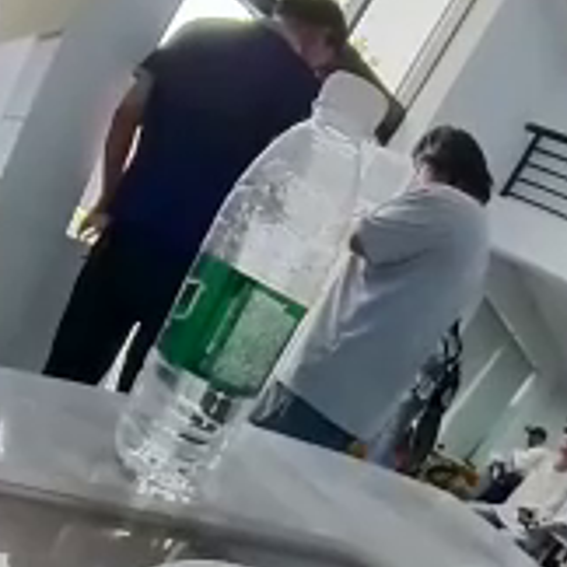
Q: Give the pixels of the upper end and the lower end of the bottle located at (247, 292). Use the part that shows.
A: (369, 85) and (142, 483)
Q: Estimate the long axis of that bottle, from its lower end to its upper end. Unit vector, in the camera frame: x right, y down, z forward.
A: [0.50, -0.86, 0.12]
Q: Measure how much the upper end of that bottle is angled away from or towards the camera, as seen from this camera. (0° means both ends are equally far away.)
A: Away by 5°.
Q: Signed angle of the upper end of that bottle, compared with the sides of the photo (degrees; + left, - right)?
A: -30
